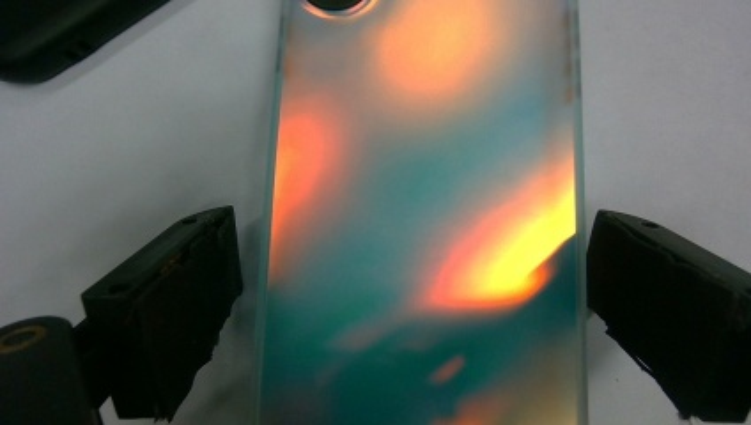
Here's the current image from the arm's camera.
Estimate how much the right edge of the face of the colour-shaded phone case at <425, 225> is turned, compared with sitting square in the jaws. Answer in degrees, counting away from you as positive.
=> 0
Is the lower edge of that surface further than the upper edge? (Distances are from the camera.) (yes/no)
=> No.
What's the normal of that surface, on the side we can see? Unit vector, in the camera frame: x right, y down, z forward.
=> x=0.00, y=-0.18, z=-0.98
